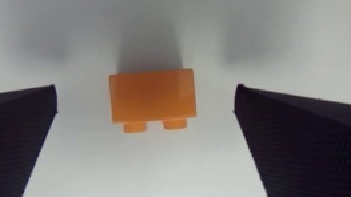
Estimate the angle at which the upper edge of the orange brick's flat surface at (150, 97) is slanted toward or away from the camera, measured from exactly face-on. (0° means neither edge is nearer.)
4° toward the camera
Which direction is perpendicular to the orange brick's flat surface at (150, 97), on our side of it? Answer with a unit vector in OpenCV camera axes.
x=0.08, y=0.08, z=-0.99
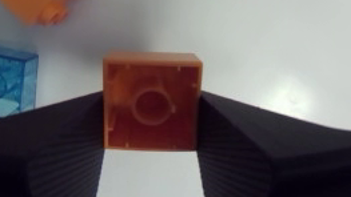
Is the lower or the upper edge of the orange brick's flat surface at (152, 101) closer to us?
the upper edge
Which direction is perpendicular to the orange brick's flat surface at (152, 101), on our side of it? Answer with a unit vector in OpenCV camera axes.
x=0.05, y=0.25, z=-0.97
